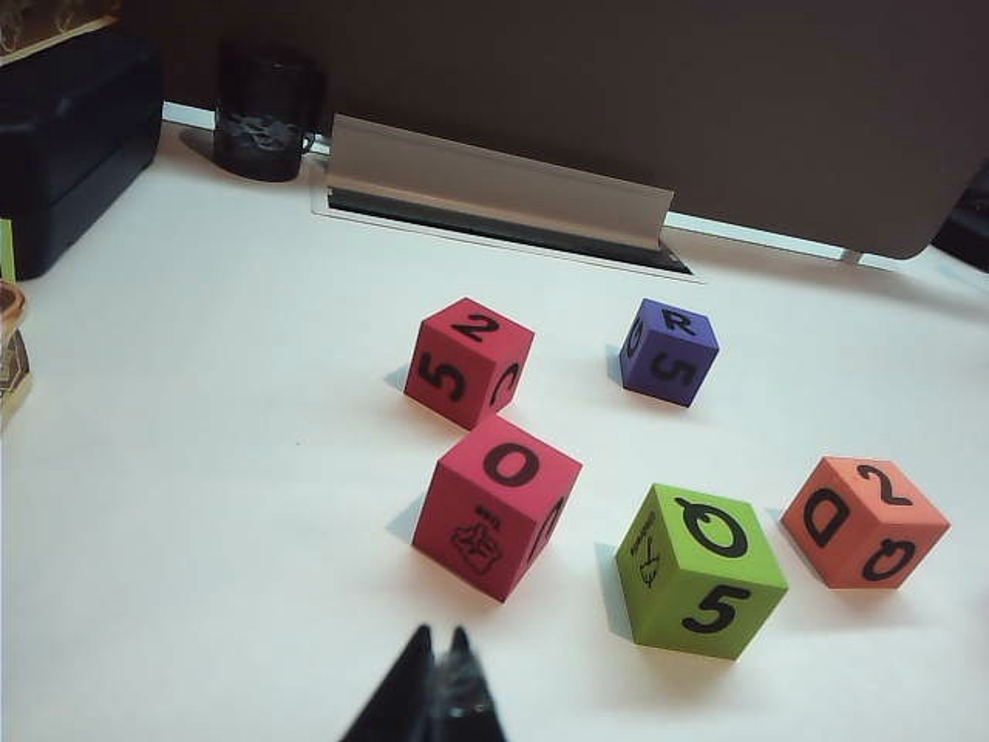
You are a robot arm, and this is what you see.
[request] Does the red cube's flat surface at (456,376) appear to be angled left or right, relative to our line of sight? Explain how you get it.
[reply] Normal (right, down, forward): x=-0.47, y=0.35, z=-0.81
Result: left
